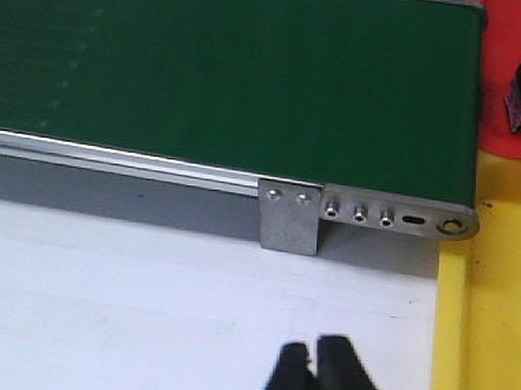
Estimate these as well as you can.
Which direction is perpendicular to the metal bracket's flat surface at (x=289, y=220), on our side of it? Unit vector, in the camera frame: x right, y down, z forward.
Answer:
(-0.22, 0.81, -0.54)
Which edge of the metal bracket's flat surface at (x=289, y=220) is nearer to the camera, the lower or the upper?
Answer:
The upper edge.
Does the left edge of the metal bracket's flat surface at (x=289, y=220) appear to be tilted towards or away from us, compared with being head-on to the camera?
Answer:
Away.
